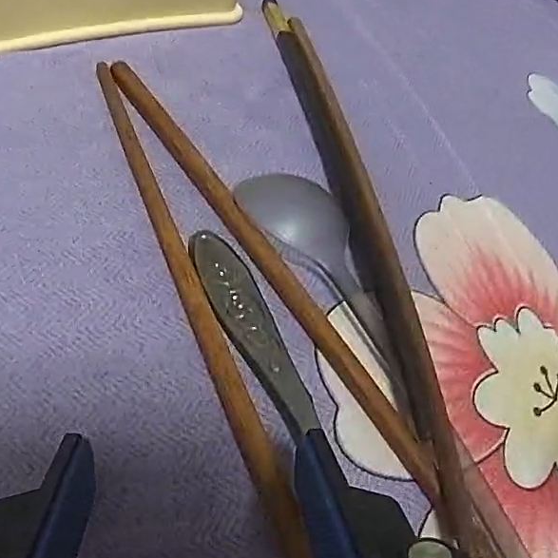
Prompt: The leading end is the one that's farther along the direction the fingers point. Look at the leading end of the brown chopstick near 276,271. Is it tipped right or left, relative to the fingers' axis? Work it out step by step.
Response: Ends: upper 112,64; lower 430,484
Axis, lower to upper (right, down, forward): [-0.55, -0.73, 0.39]
Fingers: [-0.15, -0.23, 0.96]
Result: left

